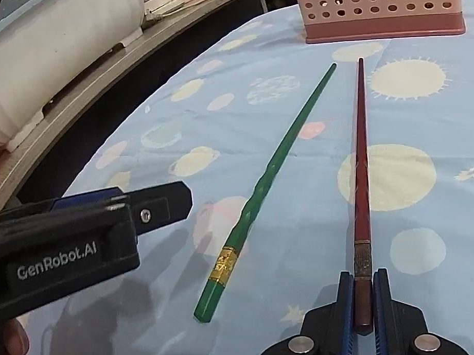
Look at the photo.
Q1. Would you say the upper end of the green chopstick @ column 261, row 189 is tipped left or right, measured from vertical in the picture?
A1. right

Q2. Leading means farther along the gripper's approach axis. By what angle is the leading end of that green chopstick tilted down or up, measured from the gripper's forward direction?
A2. 35 degrees up

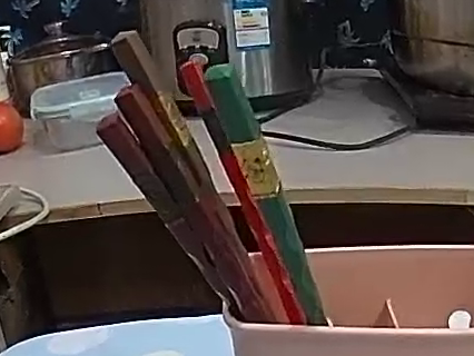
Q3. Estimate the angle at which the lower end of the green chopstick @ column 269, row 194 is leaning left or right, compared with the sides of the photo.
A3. 22 degrees right

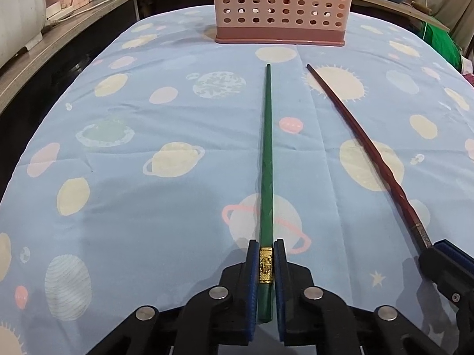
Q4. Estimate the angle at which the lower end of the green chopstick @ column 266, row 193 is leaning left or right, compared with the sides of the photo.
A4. 1 degree left

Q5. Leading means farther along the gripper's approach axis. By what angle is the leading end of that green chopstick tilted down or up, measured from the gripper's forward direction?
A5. 39 degrees up

